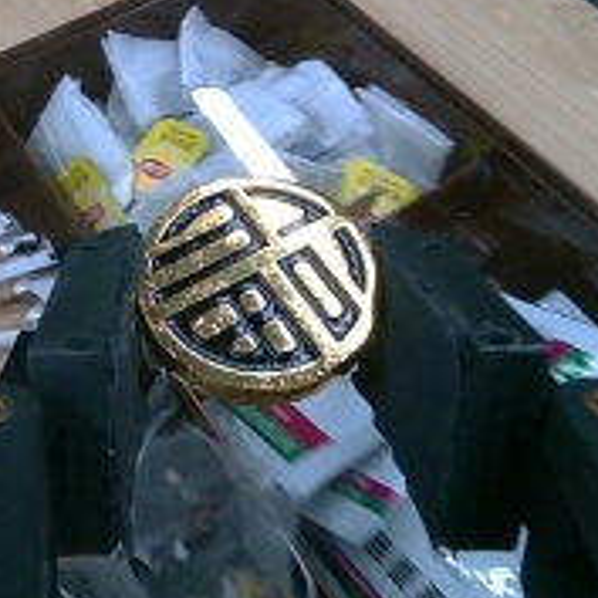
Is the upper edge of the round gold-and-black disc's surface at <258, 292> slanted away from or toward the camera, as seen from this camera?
Away
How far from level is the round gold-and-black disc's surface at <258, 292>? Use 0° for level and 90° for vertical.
2°
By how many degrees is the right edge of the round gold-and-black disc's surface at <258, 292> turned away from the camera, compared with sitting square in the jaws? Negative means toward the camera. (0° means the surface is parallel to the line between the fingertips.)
-5
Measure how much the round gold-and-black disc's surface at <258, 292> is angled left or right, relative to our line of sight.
0°
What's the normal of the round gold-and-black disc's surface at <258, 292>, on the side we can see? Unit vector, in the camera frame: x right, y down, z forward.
(0.04, -0.49, -0.87)
